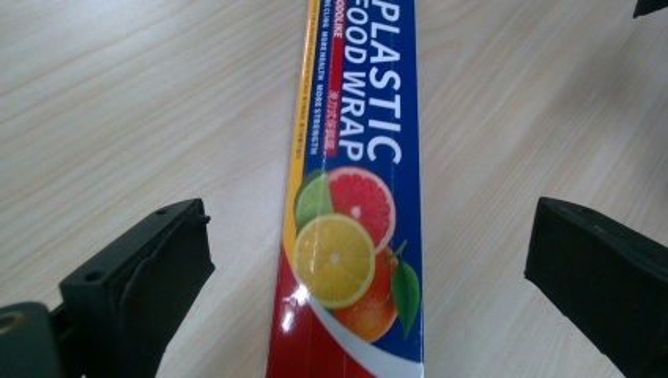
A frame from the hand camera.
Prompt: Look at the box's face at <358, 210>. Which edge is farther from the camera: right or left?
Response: Right

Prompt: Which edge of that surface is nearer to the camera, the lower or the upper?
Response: Lower

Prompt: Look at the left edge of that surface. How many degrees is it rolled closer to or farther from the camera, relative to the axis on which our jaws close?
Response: Closer by 10 deg

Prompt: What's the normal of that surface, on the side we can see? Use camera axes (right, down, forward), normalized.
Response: [0.17, -0.34, -0.93]

